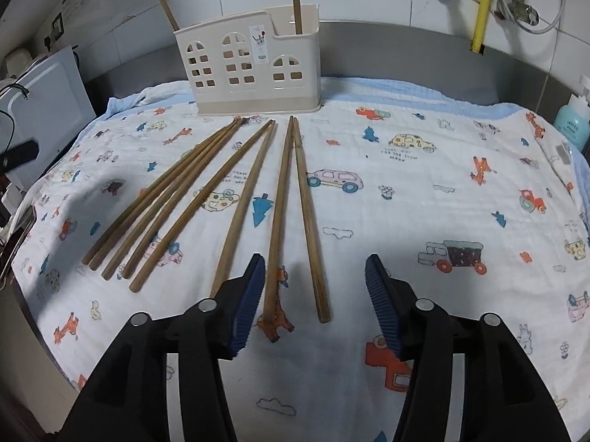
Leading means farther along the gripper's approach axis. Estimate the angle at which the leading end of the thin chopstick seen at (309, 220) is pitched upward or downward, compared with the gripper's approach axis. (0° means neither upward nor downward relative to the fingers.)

Upward by 33 degrees.

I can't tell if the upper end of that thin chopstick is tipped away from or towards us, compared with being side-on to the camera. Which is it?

Away from us.

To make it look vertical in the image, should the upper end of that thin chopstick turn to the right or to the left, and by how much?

Turn it to the right by 8 degrees.

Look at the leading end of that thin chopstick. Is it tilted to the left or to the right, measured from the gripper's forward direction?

To the left.

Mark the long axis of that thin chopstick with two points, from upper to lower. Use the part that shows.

(294, 117) and (325, 322)

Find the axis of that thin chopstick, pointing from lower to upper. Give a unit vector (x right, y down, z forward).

(-0.08, -0.79, 0.60)

